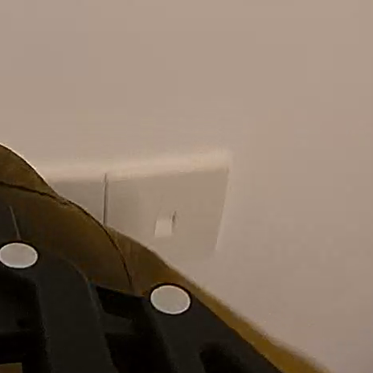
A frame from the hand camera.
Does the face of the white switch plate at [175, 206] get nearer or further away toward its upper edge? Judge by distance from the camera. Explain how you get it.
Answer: Normal (right, down, forward): x=0.27, y=0.53, z=-0.80
Result: nearer
